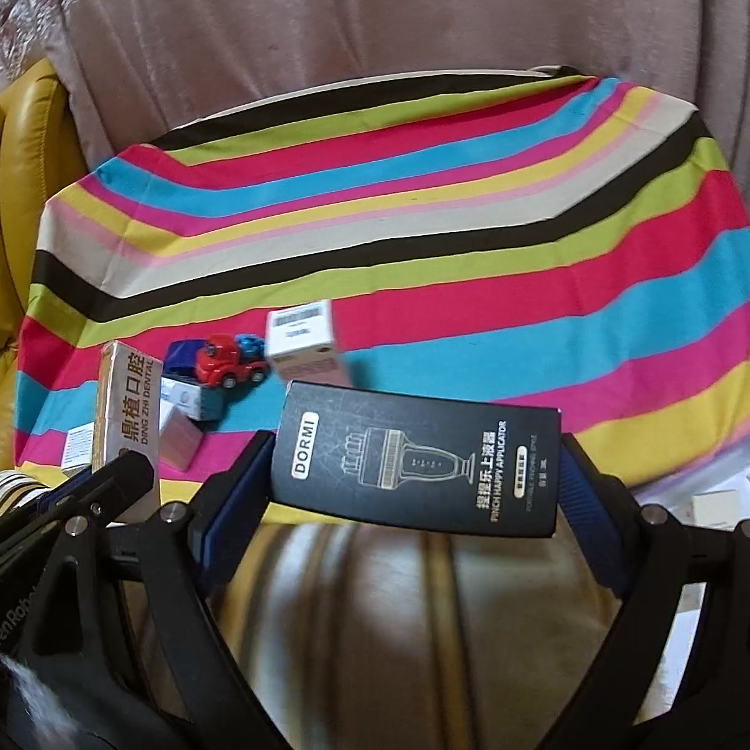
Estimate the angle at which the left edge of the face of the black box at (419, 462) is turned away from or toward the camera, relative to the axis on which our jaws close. Away by 2 degrees
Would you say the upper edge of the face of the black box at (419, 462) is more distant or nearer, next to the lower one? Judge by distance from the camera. More distant
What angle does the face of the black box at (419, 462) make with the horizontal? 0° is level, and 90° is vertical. 17 degrees
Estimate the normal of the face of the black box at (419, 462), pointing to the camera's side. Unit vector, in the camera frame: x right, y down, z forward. (-0.12, -0.36, -0.92)
